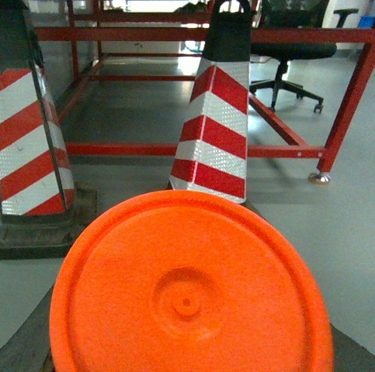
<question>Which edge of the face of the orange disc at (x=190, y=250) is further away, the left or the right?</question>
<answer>the right edge</answer>
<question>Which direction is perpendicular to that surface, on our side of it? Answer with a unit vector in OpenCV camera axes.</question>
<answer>(0.13, -0.17, -0.98)</answer>
